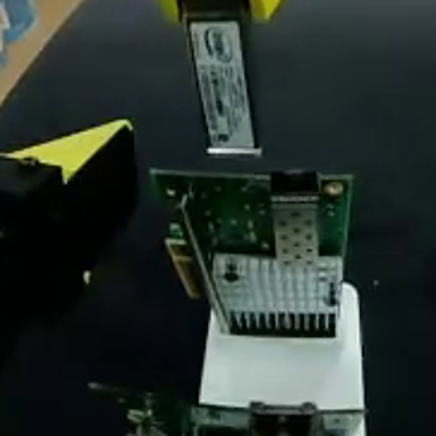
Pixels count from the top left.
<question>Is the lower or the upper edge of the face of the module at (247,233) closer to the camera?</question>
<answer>the upper edge</answer>
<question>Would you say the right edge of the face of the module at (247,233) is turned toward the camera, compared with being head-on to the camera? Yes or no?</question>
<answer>yes</answer>
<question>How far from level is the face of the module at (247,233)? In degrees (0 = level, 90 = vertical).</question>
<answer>86°</answer>
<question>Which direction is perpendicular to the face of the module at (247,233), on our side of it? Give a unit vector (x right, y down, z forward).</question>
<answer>x=-0.17, y=0.77, z=-0.61</answer>
